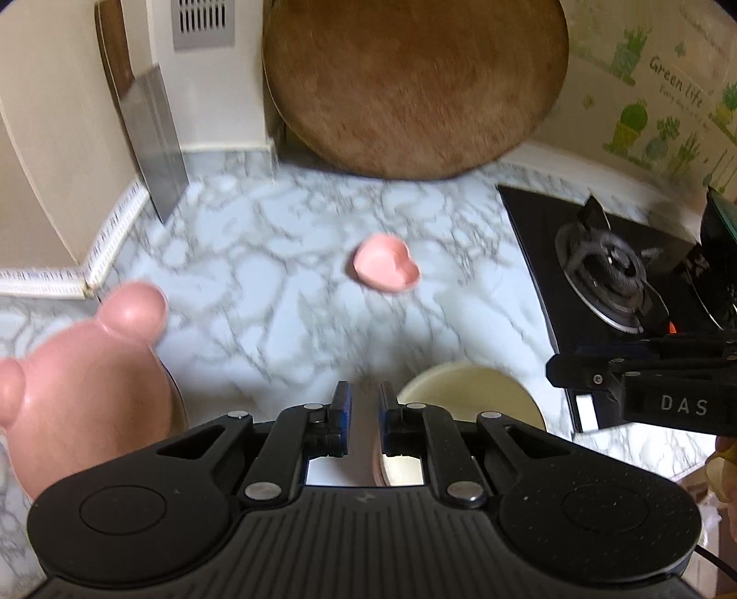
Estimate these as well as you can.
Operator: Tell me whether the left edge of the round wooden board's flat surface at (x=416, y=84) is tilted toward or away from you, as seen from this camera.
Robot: Toward me.
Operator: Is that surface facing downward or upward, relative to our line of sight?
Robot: Downward.
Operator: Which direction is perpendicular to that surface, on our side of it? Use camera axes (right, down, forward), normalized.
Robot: x=0.12, y=0.85, z=-0.52
